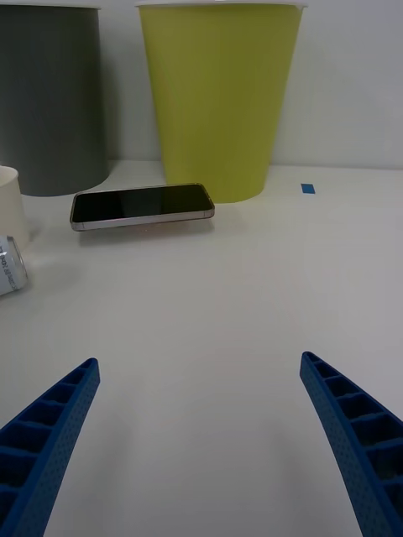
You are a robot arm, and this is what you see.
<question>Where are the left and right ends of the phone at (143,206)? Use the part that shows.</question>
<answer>(69,213) and (213,199)</answer>
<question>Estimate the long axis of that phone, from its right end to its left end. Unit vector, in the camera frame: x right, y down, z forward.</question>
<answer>[-0.98, 0.12, -0.17]</answer>
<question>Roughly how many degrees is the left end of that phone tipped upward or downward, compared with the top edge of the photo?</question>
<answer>5° down.</answer>
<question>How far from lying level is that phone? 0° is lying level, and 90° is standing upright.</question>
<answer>0°.</answer>
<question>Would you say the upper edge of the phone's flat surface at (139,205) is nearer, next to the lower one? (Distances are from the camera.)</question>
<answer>No.</answer>
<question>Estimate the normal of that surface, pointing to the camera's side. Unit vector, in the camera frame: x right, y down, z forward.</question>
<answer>[0.00, -0.79, -0.61]</answer>
